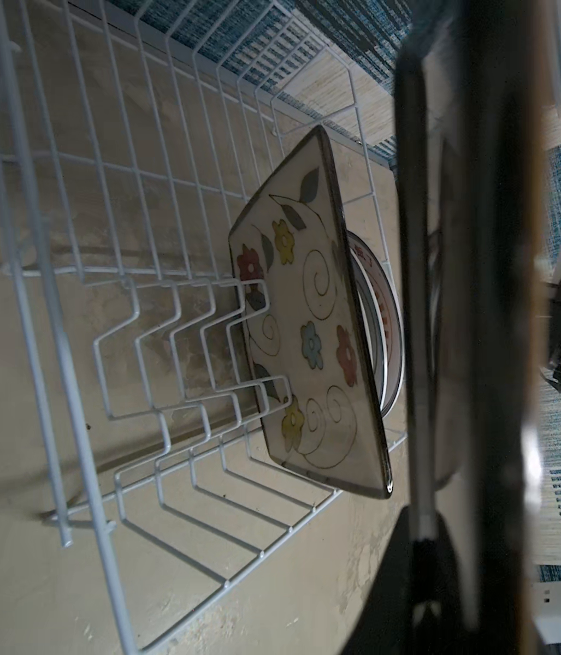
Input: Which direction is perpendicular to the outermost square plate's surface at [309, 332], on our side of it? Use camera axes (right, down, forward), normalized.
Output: [-0.93, 0.14, -0.35]
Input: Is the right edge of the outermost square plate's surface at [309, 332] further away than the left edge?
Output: No.
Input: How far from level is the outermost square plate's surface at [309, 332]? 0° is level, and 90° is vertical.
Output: 66 degrees.
